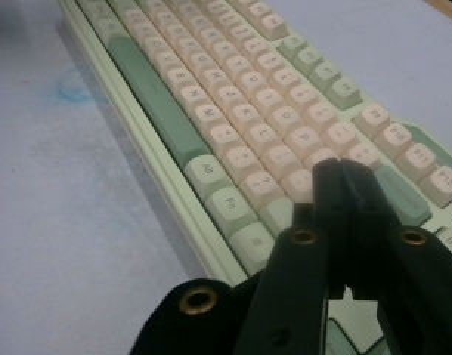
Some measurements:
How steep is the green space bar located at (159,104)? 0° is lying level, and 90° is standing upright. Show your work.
Ends: upper (116,37); lower (196,161)
Axis, lower to upper (right, down, forward): x=-0.46, y=-0.70, z=0.54
Up: x=-0.03, y=-0.60, z=-0.80
Result: 0 degrees

